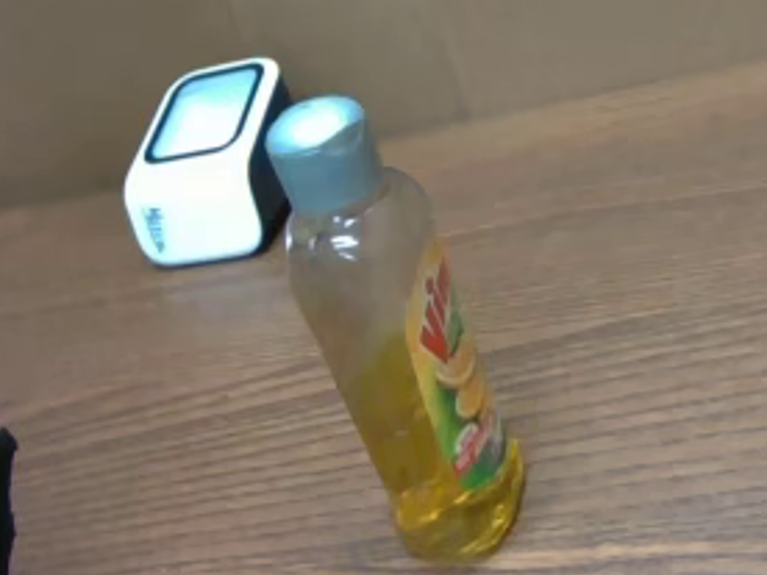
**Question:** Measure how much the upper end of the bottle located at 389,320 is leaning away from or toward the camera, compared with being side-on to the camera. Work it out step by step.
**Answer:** Ends: upper 302,102; lower 482,554
Axis, lower to upper (right, down, forward): x=-0.34, y=-0.84, z=-0.42
Result: 29° toward the camera.

